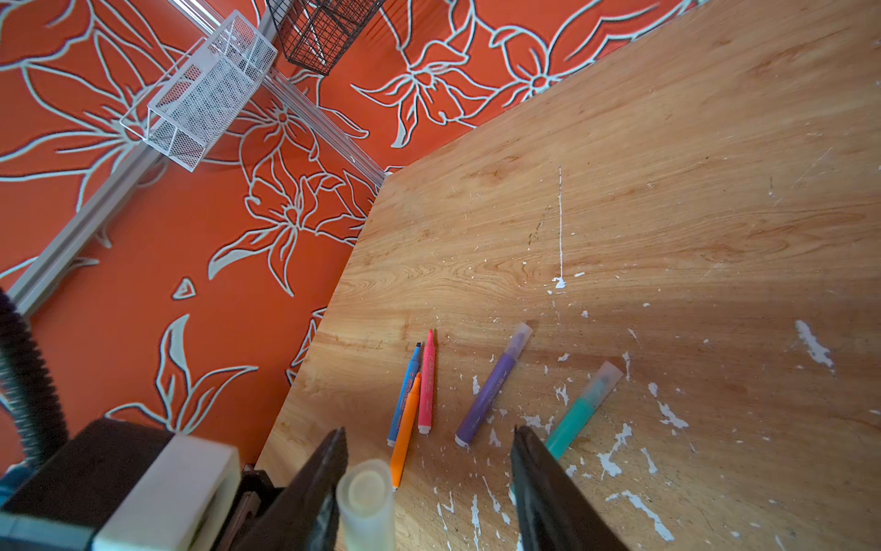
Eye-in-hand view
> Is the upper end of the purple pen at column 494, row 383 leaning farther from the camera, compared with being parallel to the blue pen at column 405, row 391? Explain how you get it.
Ends: upper column 527, row 325; lower column 459, row 445
Axis, lower to upper (right, down, forward): [0.55, -0.83, 0.09]
Other ends: upper column 420, row 342; lower column 388, row 445
Other axis, lower to upper: [0.29, -0.84, 0.46]
Result: no
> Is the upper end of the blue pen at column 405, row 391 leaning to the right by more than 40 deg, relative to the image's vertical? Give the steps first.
Ends: upper column 420, row 342; lower column 388, row 445
Result: no
